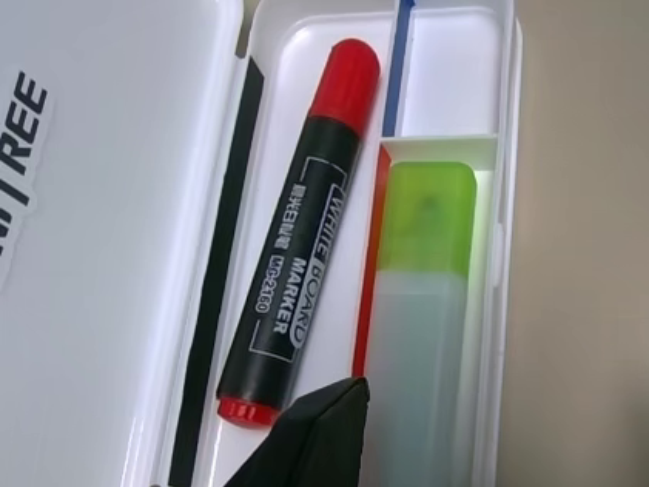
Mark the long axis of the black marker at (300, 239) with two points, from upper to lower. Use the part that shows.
(364, 43) and (241, 424)

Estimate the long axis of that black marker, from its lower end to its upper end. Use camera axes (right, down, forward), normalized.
x=0.29, y=-0.88, z=0.37

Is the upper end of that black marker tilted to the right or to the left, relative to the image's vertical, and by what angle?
18 deg to the right

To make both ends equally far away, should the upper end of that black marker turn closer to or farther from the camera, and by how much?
Turn it 24 deg closer to the camera

